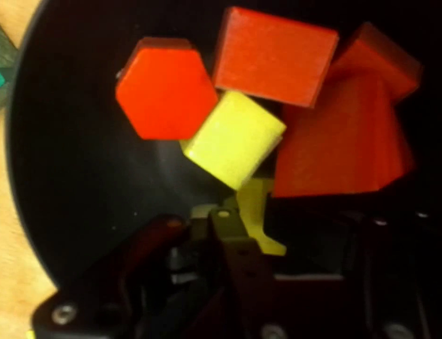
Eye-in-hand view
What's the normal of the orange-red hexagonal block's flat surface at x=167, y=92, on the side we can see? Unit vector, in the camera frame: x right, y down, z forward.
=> (0.18, 0.59, -0.79)
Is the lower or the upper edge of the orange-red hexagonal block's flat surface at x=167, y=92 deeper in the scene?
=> lower
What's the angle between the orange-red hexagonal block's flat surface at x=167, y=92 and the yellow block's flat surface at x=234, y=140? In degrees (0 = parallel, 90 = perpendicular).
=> 18 degrees
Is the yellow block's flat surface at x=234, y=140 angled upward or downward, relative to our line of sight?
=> down
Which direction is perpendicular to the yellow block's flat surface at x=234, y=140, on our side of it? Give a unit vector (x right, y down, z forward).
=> (0.08, 0.33, -0.94)
